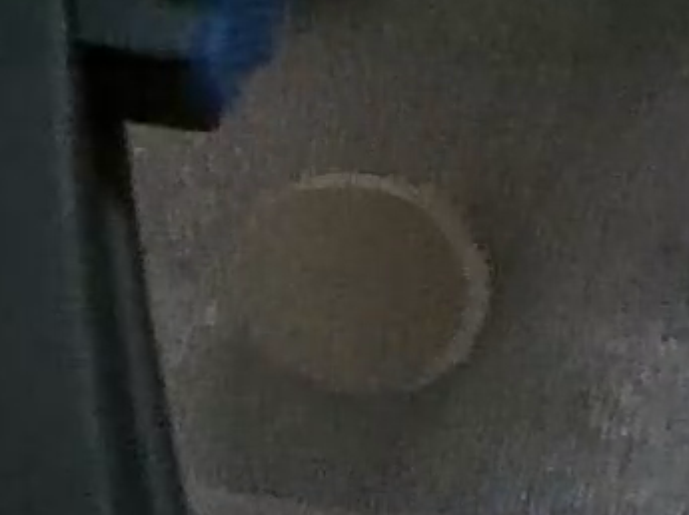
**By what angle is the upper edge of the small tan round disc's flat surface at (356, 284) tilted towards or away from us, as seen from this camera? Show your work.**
Normal (right, down, forward): [-0.33, 0.09, -0.94]
Result: 7° towards

